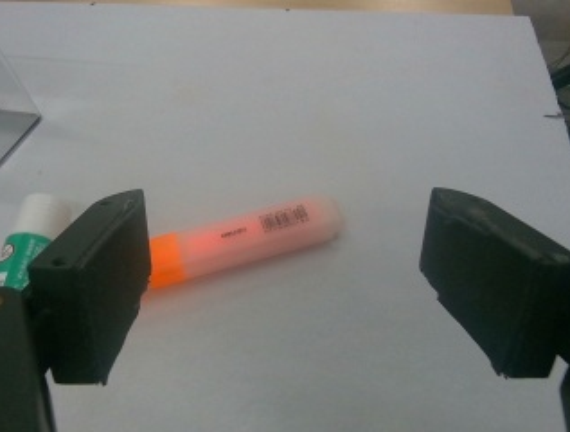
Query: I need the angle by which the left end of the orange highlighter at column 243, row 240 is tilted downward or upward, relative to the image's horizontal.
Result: Down by 15°.
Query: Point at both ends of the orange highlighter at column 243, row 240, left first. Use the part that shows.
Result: column 144, row 267 and column 339, row 214
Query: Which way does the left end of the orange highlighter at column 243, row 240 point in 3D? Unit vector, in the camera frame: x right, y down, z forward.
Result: x=-0.95, y=0.26, z=-0.18
